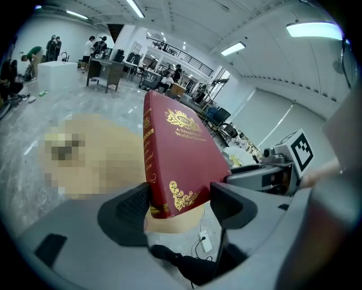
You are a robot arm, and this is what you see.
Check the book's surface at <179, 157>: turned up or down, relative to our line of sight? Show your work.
Normal (right, down, forward): x=0.54, y=-0.57, z=-0.62
Result: up
